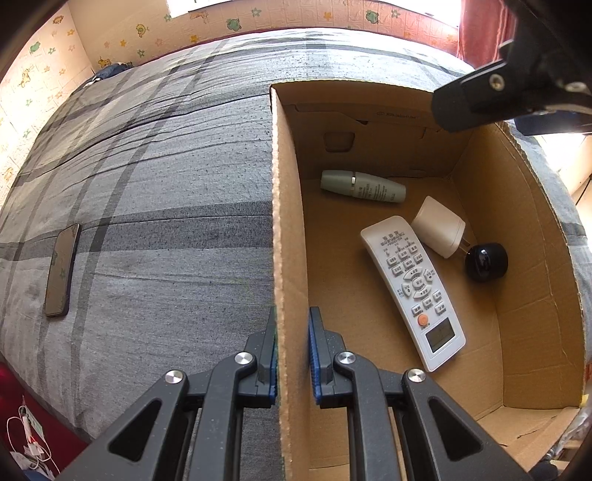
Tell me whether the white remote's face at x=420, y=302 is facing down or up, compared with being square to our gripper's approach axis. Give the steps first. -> Normal (right, down, forward): [0.00, -0.38, -0.92]
Fingers: [-0.03, -0.20, 0.98]
Result: up
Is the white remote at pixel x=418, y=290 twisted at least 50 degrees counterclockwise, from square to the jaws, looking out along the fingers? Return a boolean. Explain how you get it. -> Ends: upper x=380, y=219; lower x=447, y=364
Axis, lower to upper (right, down, forward): [-0.39, -0.85, 0.35]
Fingers: [-0.03, -0.20, 0.98]
Result: false
